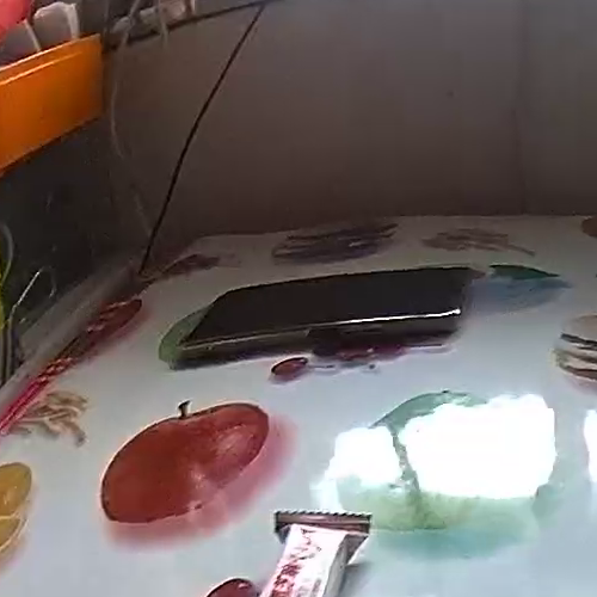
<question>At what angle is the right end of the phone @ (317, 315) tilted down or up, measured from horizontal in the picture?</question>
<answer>up by 8 degrees</answer>
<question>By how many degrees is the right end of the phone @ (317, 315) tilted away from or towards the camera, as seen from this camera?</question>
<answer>towards by 16 degrees</answer>
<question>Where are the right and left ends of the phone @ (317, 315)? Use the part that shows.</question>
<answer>(473, 301) and (163, 343)</answer>
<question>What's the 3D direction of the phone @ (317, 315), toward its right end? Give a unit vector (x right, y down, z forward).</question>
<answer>(0.96, -0.08, -0.28)</answer>
